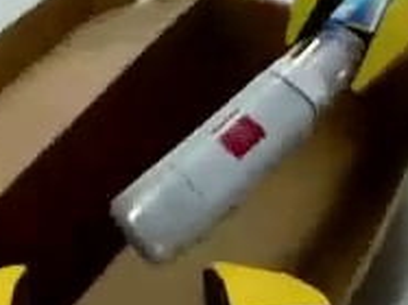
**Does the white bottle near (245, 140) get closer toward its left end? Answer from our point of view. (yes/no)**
Yes

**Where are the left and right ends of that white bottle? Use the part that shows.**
(131, 242) and (351, 30)

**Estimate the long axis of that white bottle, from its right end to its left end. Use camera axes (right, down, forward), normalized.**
(-0.70, 0.64, -0.32)

